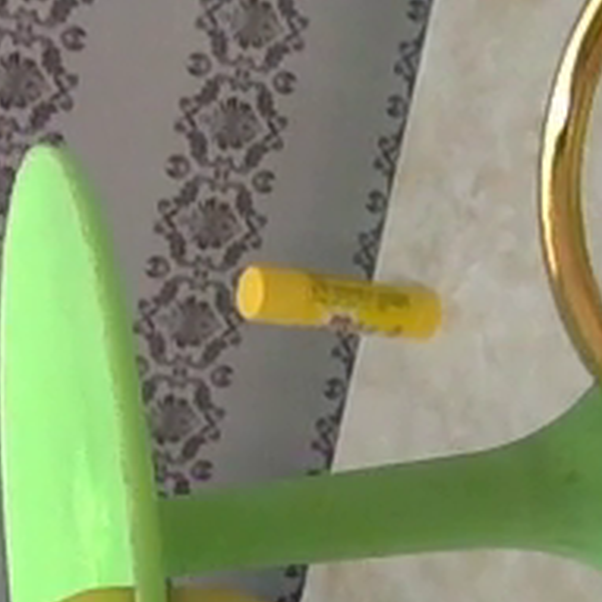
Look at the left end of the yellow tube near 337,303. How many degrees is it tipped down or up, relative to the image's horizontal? 7° up
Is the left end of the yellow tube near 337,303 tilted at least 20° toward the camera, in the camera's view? Yes
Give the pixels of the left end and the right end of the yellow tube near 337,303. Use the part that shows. 236,291 and 440,315
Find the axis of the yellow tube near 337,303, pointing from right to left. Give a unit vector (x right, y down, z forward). x=-0.86, y=-0.09, z=-0.51
